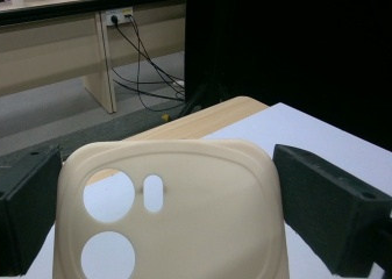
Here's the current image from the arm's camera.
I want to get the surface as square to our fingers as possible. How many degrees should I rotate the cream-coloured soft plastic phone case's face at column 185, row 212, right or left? turn it 1° right
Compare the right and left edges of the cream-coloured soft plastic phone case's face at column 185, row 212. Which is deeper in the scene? right
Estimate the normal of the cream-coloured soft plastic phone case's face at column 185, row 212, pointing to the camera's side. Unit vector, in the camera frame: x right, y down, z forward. [0.18, -0.05, -0.98]
